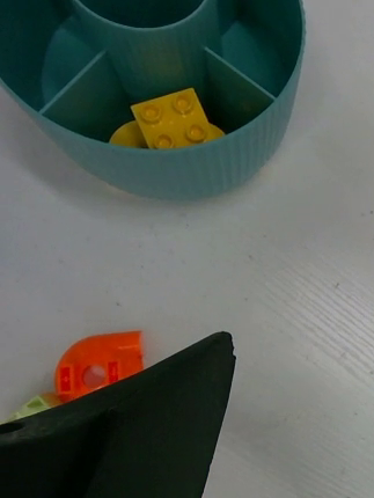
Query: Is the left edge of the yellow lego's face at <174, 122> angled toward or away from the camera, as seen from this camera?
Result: away
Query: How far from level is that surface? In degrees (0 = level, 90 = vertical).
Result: 4°
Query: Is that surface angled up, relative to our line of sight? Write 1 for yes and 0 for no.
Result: 1
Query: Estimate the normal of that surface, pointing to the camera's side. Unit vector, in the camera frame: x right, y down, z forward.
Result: x=-0.16, y=-0.17, z=-0.97
